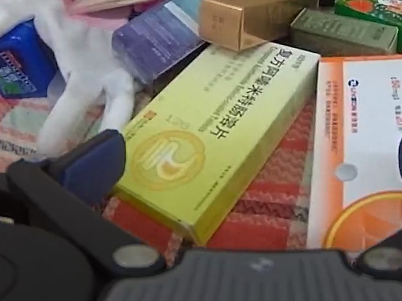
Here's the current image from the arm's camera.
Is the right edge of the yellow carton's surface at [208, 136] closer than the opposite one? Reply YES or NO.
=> YES
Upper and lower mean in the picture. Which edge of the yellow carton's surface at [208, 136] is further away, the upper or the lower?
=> The upper edge.
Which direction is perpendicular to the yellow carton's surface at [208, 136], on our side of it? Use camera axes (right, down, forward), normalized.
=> x=-0.21, y=-0.63, z=-0.75
